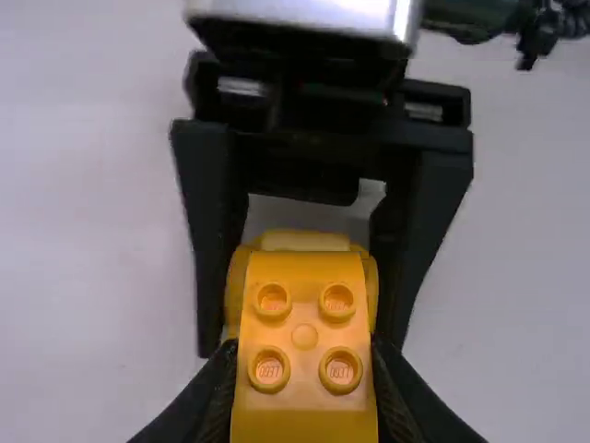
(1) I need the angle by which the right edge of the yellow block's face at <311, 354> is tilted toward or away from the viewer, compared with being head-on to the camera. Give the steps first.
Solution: Normal (right, down, forward): (0.00, -0.57, -0.82)
Result: away by 2 deg
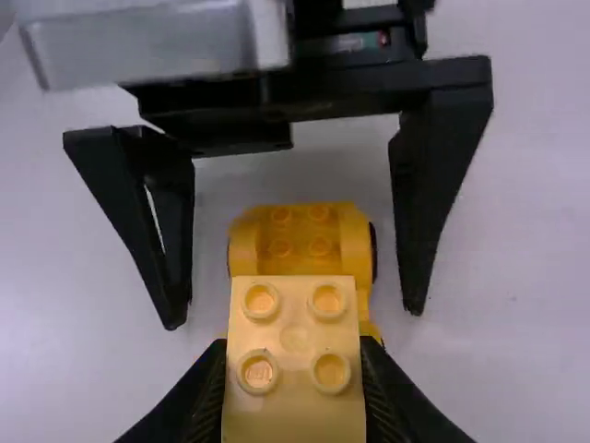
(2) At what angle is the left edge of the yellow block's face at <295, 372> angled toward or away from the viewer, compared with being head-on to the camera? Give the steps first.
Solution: Normal (right, down, forward): (-0.01, -0.44, -0.90)
Result: 0 deg
